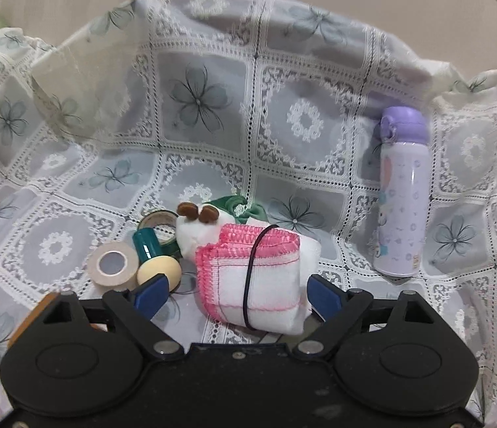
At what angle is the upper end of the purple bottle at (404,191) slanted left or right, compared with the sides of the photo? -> 4° right.
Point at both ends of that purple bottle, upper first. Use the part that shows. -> (404,106) and (392,276)
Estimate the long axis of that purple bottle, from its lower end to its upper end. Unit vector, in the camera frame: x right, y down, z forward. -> (0.02, -0.99, -0.17)
